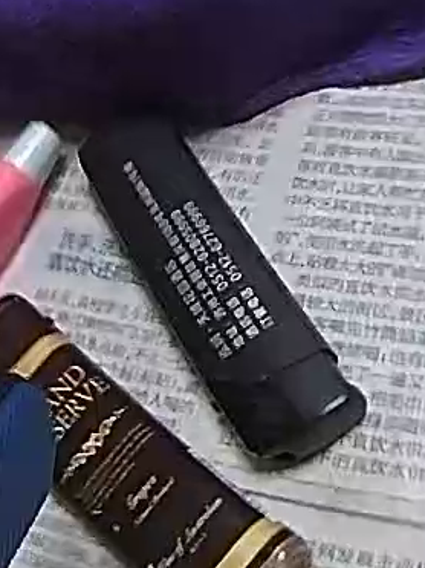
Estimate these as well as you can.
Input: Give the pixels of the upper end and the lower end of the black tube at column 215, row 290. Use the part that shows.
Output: column 115, row 120 and column 322, row 456
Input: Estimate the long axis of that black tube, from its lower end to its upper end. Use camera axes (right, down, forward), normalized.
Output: (-0.44, -0.72, 0.53)
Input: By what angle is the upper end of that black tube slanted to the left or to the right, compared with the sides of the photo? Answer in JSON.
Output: {"direction": "left", "degrees": 32}
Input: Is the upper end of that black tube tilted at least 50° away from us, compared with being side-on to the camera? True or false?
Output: false
